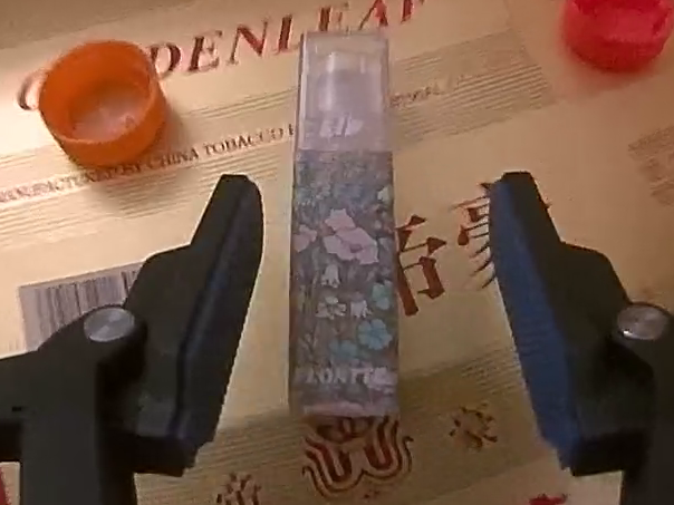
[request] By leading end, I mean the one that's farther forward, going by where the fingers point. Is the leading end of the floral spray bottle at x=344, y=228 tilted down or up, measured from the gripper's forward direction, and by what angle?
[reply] 38 degrees up
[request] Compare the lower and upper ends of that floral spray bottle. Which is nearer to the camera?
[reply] The lower end
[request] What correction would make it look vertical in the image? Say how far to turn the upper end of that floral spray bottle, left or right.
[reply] 0 degrees
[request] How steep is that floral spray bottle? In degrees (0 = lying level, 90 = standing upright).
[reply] 2 degrees
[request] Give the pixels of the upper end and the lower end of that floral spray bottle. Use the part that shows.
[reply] x=345, y=31 and x=345, y=423
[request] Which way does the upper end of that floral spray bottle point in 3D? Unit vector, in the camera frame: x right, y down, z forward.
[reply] (0.01, -0.96, 0.29)
